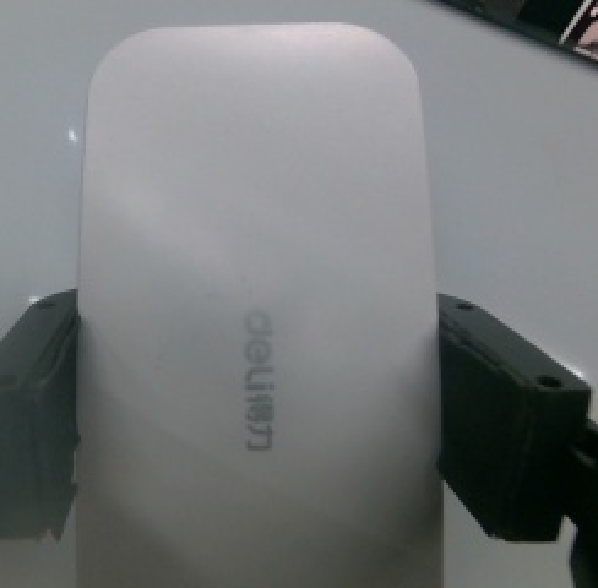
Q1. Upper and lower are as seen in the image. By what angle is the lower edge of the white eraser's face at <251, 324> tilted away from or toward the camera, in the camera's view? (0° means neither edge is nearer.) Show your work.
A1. Normal (right, down, forward): (0.16, -0.12, -0.98)
Result: Toward by 4 degrees.

